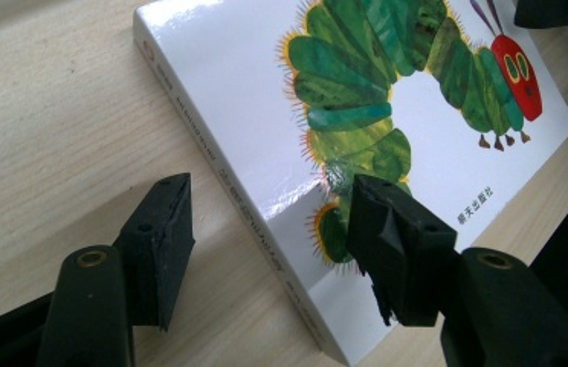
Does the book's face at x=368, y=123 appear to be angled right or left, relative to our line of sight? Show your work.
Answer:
Normal (right, down, forward): [0.44, -0.15, -0.89]
Result: right
